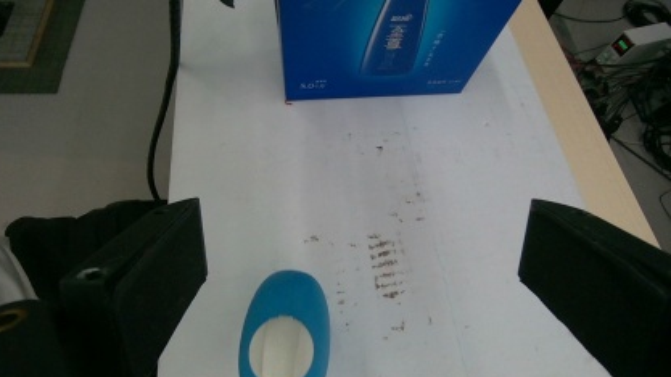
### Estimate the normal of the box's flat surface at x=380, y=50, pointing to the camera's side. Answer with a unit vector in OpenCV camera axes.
[0.11, 0.92, -0.39]

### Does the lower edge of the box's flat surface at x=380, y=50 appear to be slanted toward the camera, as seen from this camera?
No

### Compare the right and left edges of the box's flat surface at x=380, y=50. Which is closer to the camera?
Left

